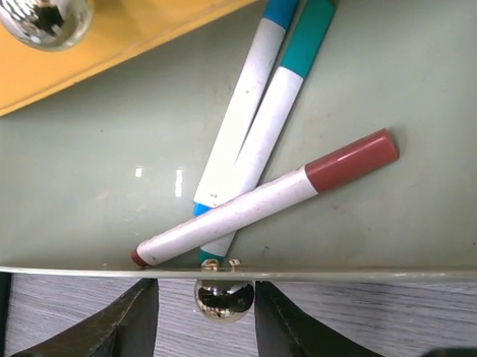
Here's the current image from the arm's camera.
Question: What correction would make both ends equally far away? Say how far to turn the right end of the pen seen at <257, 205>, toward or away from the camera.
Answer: turn it 21 deg away from the camera

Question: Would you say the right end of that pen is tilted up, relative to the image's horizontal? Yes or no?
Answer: yes

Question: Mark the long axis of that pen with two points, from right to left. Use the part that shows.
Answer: <393, 143> and <133, 261>

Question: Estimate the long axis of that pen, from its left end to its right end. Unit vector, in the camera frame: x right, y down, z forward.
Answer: (0.85, -0.42, -0.33)

